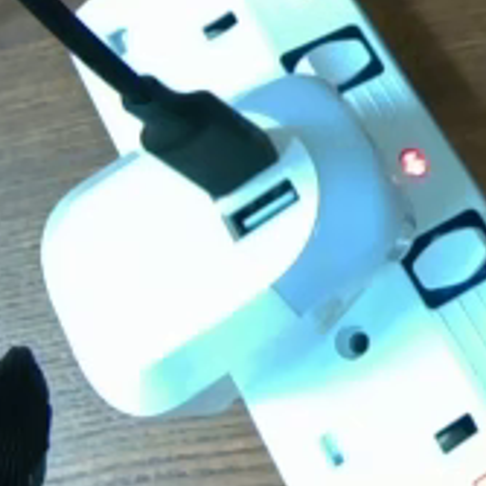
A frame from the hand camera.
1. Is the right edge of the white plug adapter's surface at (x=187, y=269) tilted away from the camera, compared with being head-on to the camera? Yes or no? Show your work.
Normal (right, down, forward): (-0.40, -0.07, -0.91)
Result: No.
